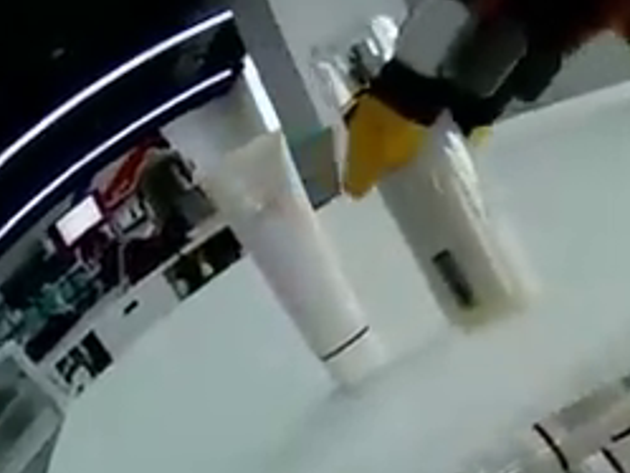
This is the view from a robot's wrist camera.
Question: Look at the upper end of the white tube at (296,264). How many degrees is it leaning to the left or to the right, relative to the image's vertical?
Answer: to the left by 31°

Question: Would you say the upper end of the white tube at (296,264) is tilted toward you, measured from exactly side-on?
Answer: yep

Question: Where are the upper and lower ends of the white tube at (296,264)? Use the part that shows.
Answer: (231,153) and (366,375)

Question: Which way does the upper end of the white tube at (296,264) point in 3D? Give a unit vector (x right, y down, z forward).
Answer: [-0.51, -0.85, -0.17]

